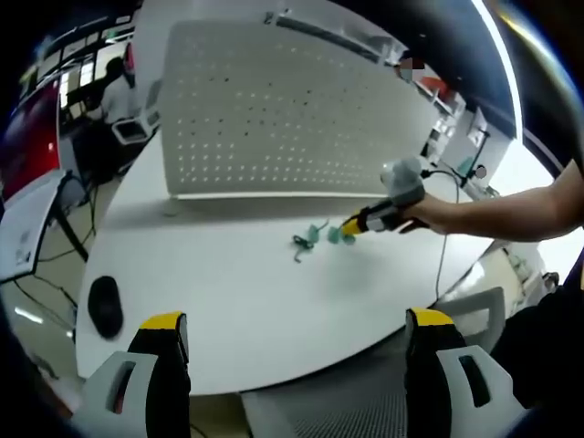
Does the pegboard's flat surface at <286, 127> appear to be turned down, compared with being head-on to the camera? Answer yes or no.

yes

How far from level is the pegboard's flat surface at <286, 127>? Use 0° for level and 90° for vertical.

90°

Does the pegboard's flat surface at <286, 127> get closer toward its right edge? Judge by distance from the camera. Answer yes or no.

no

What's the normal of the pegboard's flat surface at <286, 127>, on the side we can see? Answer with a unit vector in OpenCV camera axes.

[0.31, 0.69, -0.65]

